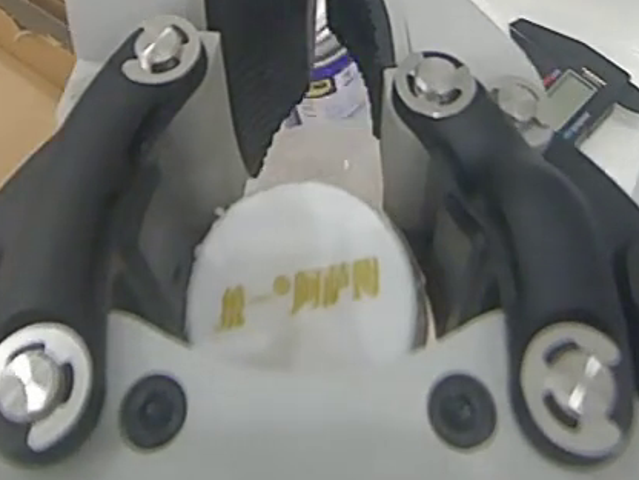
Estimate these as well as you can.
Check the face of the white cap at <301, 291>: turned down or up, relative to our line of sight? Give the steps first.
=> Normal (right, down, forward): x=-0.17, y=-0.40, z=-0.90
Result: Up
